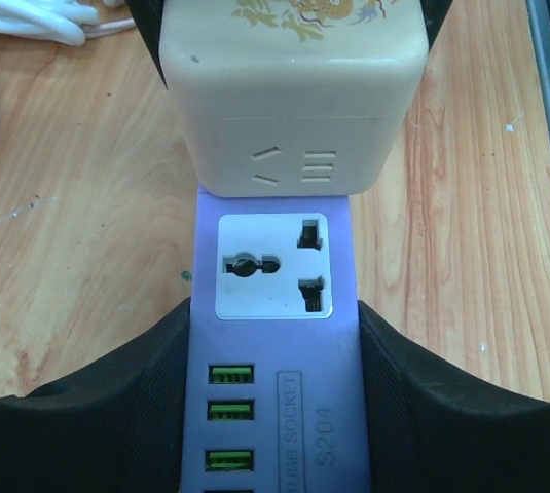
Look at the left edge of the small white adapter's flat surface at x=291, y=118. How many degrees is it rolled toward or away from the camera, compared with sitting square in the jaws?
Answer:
Toward the camera by 2°
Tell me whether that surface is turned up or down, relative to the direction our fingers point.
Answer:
Down
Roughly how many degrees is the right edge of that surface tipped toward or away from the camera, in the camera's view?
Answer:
Away from the camera by 3°
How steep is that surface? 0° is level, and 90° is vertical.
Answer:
87°
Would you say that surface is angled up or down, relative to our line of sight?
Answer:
Down
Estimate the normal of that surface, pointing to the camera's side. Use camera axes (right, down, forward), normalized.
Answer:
x=0.01, y=0.92, z=-0.39
